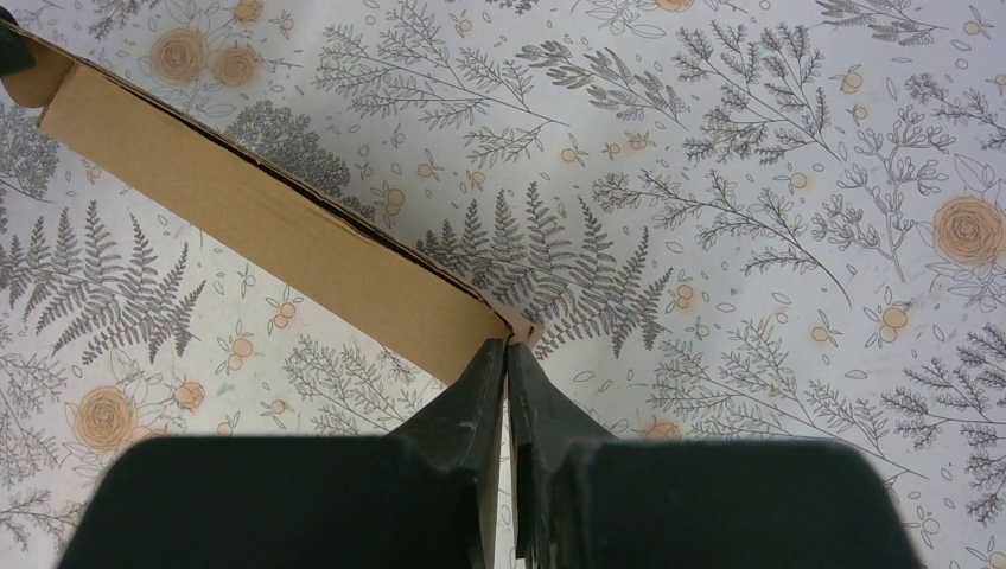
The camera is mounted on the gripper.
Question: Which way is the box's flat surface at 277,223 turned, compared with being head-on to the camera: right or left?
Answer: left

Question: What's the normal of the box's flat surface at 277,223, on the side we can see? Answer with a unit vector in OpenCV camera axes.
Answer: (-0.19, 0.06, -0.98)

